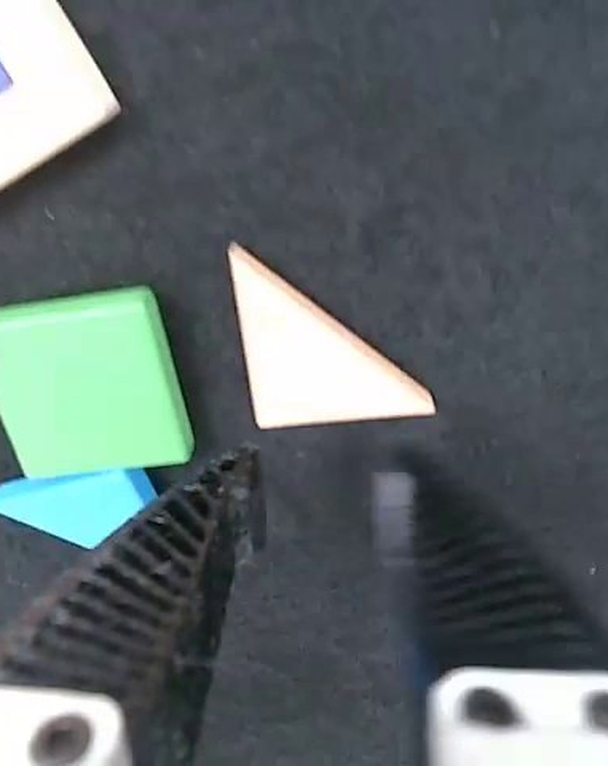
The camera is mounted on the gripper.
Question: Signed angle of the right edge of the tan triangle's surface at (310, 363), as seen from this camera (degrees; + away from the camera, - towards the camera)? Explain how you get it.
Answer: Normal (right, down, forward): (-0.06, 0.48, -0.87)
Result: -3

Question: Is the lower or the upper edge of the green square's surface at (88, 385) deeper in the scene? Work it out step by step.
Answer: Normal (right, down, forward): (-0.05, 0.42, -0.91)
Result: lower

